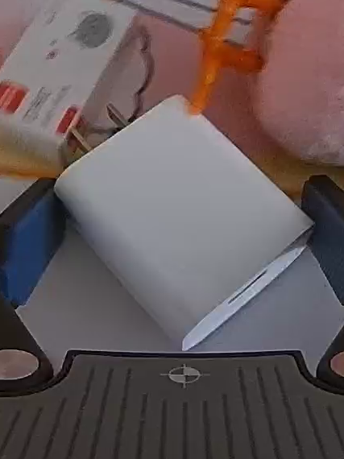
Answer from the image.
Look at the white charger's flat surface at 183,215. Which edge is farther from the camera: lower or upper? upper
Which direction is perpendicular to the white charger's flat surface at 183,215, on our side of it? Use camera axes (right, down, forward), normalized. [-0.05, -0.31, -0.95]
